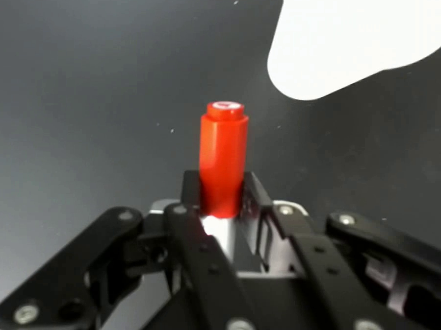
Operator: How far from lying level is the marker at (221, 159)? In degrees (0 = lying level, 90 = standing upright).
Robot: 23 deg
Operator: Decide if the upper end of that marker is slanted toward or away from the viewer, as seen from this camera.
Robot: Toward
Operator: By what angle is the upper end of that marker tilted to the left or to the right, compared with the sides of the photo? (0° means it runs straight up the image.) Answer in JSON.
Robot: {"direction": "right", "degrees": 1}
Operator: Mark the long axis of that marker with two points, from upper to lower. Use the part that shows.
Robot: (222, 101) and (220, 218)
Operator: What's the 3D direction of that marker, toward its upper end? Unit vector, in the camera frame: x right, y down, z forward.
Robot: x=0.02, y=-0.96, z=-0.29
